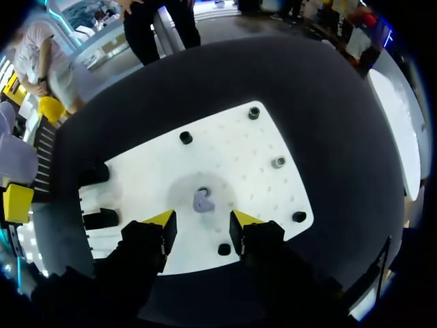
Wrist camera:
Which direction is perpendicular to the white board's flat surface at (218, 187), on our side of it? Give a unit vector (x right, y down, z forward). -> (-0.07, -0.25, -0.97)
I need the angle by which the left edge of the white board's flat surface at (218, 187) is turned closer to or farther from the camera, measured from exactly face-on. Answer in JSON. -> {"direction": "farther", "degrees": 4}
